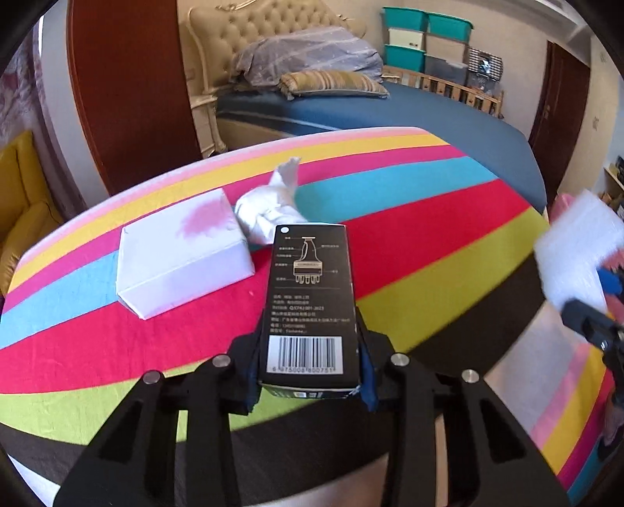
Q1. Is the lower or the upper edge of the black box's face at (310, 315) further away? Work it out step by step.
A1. Normal (right, down, forward): x=0.01, y=-0.64, z=-0.77
Result: upper

